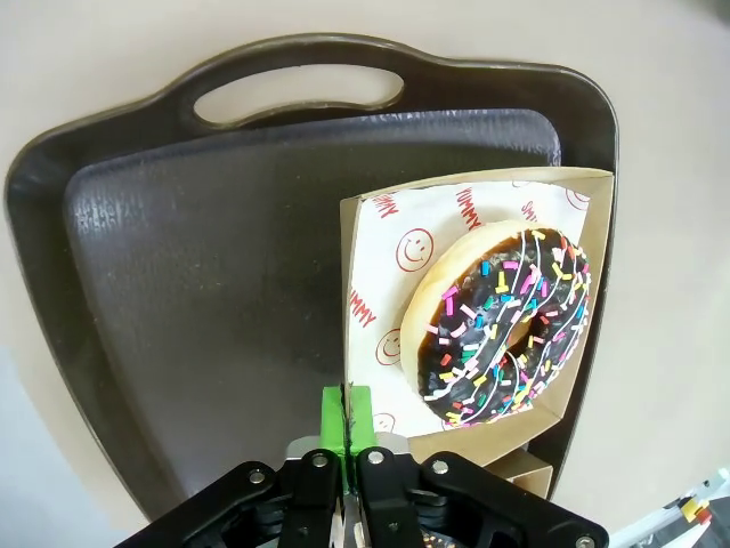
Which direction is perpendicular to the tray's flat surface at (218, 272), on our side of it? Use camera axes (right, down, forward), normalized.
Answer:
[0.18, 0.38, -0.91]
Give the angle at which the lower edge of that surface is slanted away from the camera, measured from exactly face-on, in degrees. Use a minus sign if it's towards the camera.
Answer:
22
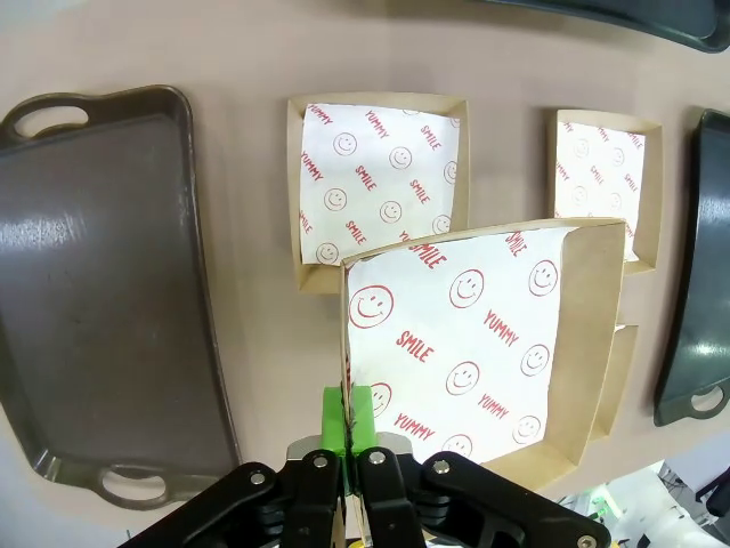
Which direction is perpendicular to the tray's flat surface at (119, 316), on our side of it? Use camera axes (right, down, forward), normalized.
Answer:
[0.13, 0.27, -0.95]
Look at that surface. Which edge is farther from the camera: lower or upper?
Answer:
lower
